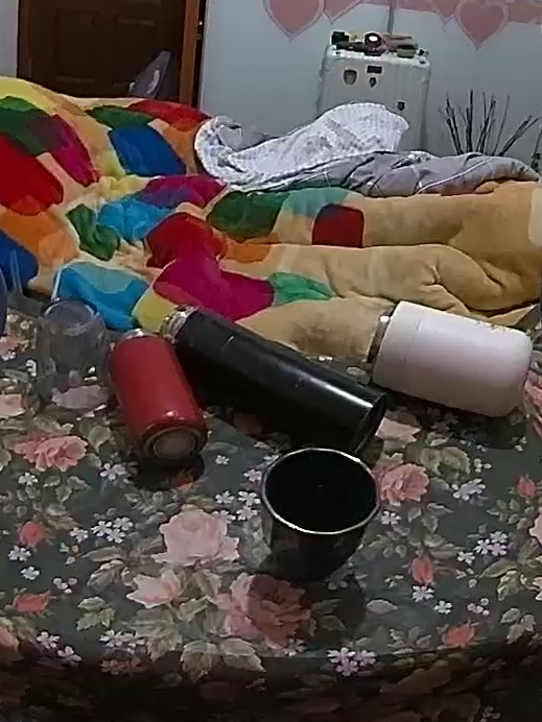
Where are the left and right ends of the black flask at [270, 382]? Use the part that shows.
[168, 325] and [375, 433]
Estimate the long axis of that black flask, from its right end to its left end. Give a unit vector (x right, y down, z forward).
x=-0.81, y=-0.43, z=0.40
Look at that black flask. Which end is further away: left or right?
Left
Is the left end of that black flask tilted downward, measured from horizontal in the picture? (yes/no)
No
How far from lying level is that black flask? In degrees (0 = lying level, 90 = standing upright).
1 degree
